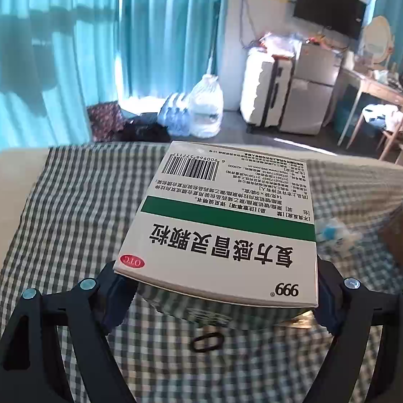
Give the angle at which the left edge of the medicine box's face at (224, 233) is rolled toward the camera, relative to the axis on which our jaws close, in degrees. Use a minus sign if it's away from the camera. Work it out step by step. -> Normal (right, down, forward): x=-0.01, y=-0.57, z=-0.82
Line between the fingertips: x=1.00, y=0.01, z=-0.06
Result: 2
